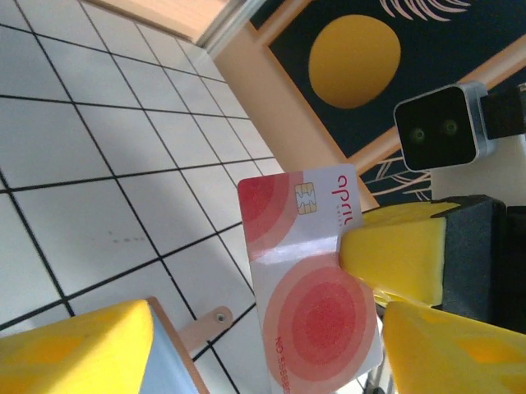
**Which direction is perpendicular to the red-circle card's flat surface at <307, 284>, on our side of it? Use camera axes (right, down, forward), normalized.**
x=0.42, y=-0.04, z=-0.91

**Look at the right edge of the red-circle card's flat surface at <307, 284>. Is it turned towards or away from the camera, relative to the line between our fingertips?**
Away.

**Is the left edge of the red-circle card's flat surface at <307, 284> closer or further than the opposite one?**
Closer.

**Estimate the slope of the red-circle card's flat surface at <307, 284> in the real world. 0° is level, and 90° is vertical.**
42°.

